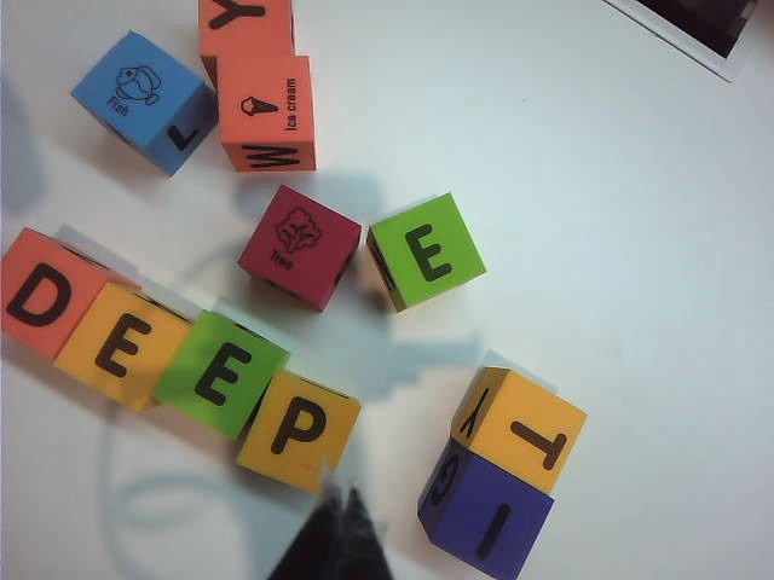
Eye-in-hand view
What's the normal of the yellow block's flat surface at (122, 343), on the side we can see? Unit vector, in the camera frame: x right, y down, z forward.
(0.10, -0.11, -0.99)
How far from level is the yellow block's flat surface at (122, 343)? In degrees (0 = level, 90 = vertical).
0°
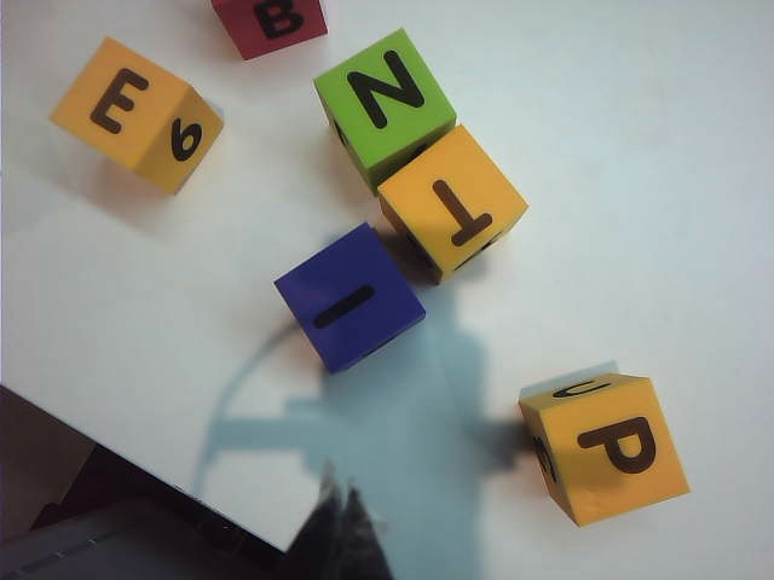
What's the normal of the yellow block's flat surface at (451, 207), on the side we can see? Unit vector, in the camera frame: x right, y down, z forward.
(-0.05, -0.11, -0.99)
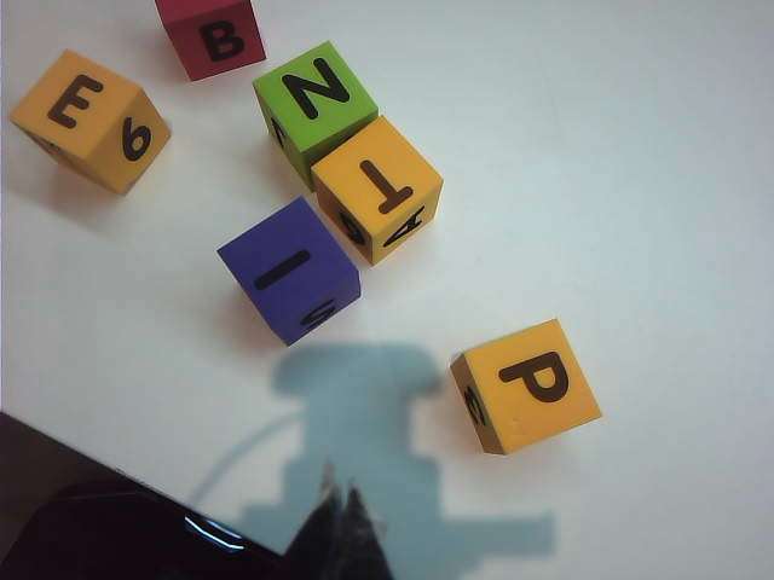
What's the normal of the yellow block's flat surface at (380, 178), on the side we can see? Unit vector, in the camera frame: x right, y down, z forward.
(0.03, -0.27, -0.96)
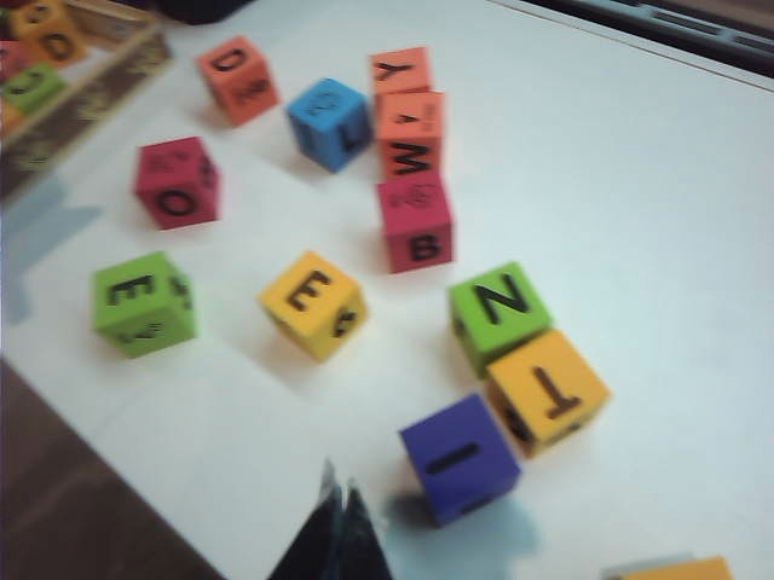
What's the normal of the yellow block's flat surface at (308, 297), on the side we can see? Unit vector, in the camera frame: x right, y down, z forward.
(-0.13, -0.50, -0.86)
